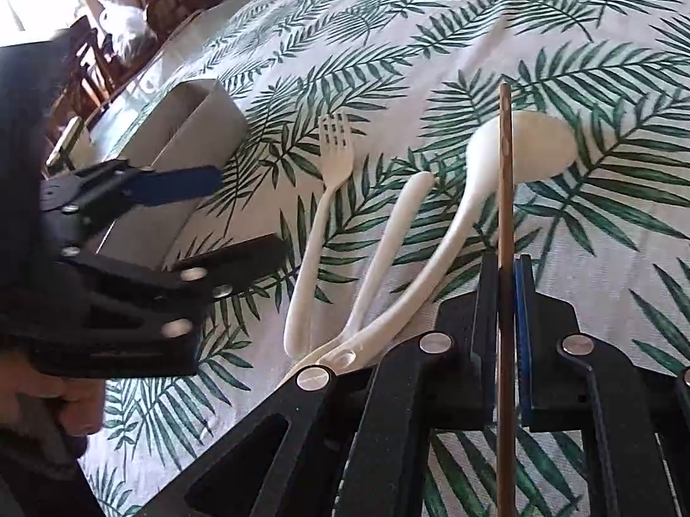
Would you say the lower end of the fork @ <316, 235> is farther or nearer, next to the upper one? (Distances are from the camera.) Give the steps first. Ends: lower <294, 358>; upper <350, 113>
Axis, upper to lower (right, down, forward): [-0.15, 0.84, -0.52]
Result: Nearer
